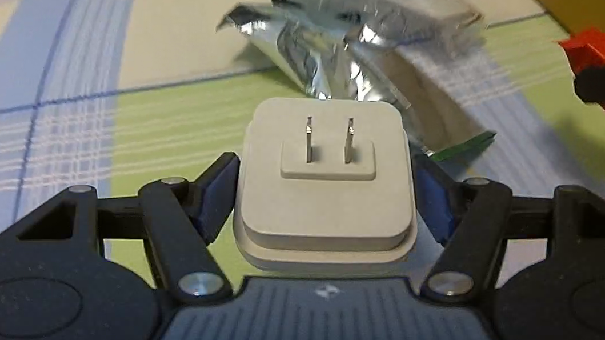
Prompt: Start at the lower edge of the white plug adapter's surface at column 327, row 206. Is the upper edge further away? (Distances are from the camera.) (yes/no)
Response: yes

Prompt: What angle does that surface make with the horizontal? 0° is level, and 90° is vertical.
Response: 0°

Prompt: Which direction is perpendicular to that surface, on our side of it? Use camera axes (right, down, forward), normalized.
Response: (-0.03, -0.55, -0.84)

